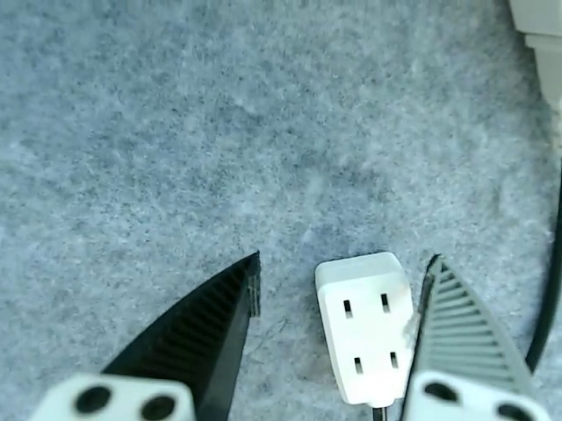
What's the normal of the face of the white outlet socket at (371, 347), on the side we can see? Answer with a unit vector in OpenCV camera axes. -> (0.00, 0.28, -0.96)
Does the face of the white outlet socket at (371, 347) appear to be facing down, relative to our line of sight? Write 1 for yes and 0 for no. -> 1
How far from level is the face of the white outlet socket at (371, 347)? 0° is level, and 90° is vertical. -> 4 degrees.
